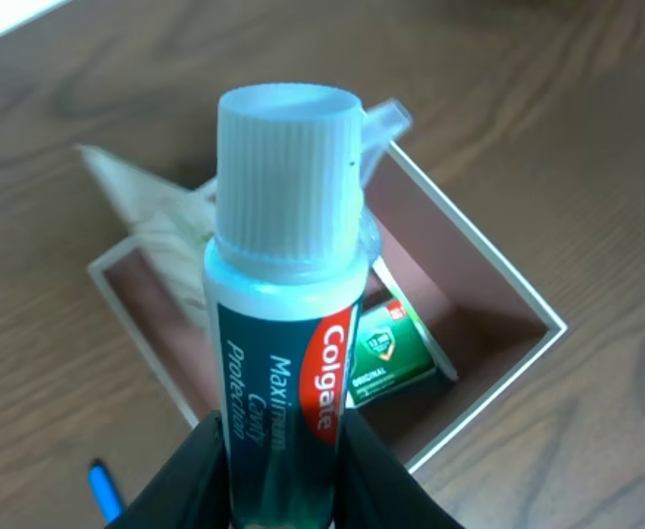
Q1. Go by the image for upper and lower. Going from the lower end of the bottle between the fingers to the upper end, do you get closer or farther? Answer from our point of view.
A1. closer

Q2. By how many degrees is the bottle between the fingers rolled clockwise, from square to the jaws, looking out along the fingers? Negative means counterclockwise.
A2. -1

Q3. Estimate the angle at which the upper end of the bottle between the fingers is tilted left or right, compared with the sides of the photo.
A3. 0 deg

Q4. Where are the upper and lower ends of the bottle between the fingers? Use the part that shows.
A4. x=284, y=84 and x=284, y=528

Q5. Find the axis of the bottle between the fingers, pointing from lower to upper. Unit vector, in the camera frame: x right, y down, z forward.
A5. [0.03, -0.92, -0.39]

